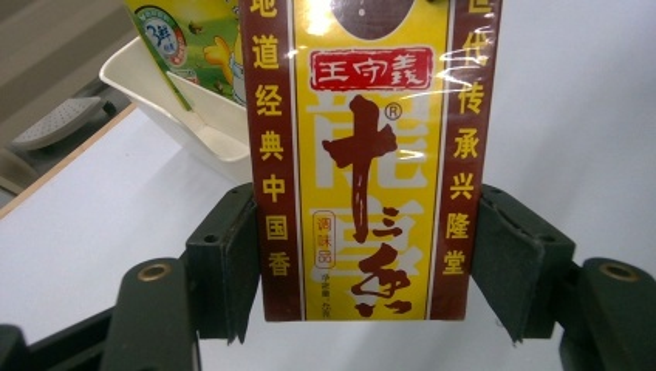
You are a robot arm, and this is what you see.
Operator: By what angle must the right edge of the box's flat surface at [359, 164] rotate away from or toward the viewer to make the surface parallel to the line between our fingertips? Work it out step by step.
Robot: Normal (right, down, forward): [0.00, 0.22, -0.98]
Line between the fingertips: [1.00, 0.00, 0.00]
Result: 0°
